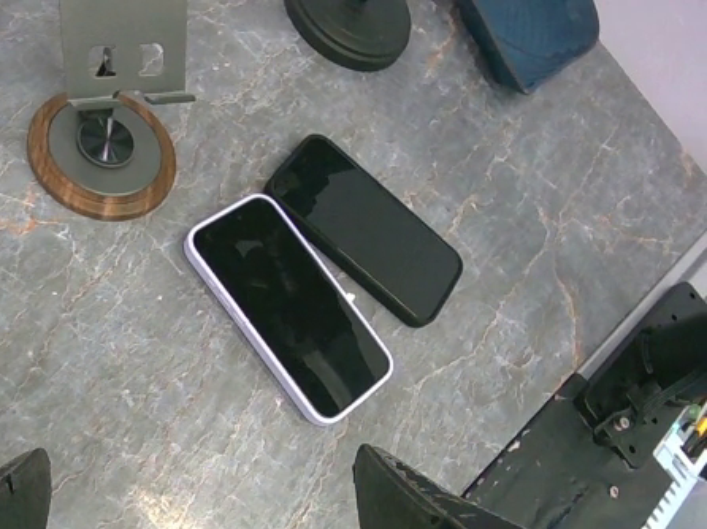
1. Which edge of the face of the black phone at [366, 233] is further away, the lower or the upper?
the upper edge
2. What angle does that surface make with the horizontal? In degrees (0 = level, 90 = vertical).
1°
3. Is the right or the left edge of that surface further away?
the right edge
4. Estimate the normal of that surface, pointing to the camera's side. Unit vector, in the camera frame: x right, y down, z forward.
(0.51, -0.42, -0.75)
